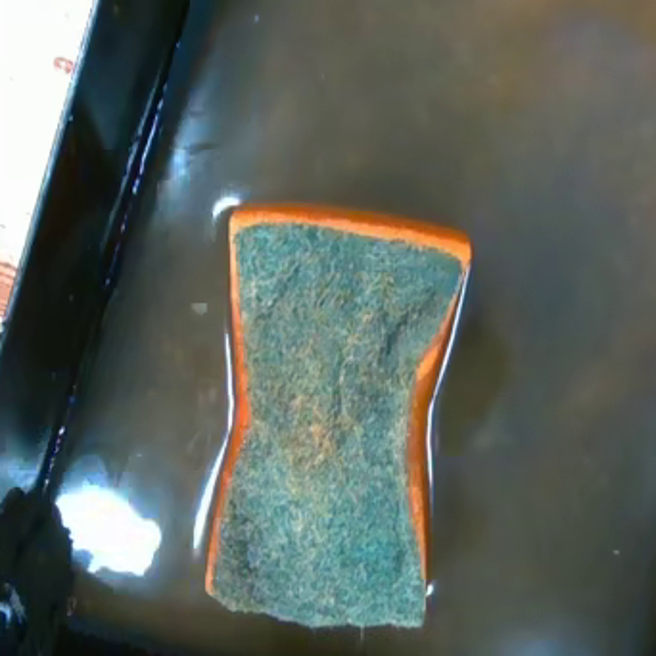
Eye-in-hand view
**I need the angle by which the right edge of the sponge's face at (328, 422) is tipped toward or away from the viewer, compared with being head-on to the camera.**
5° toward.

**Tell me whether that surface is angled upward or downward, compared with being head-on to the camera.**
Down.

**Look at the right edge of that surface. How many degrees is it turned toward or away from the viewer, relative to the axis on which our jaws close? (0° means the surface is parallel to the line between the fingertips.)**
0°.

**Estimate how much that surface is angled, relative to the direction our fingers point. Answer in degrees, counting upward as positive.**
19

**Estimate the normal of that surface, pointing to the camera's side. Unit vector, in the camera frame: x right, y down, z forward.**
[-0.08, 0.15, -0.99]

